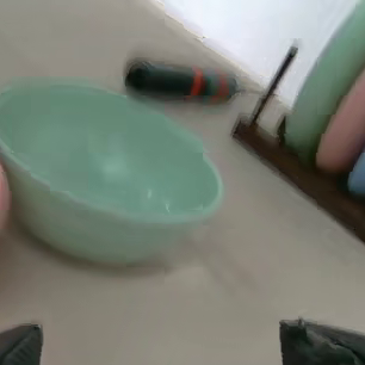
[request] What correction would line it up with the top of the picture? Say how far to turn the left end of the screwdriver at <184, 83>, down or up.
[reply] Turn it down by 8°.
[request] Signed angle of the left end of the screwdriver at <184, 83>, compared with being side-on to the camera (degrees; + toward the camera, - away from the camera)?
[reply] 44
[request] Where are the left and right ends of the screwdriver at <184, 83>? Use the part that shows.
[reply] <125, 75> and <244, 91>
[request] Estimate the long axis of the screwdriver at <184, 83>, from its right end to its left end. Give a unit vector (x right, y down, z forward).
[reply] (-0.72, 0.01, -0.69)
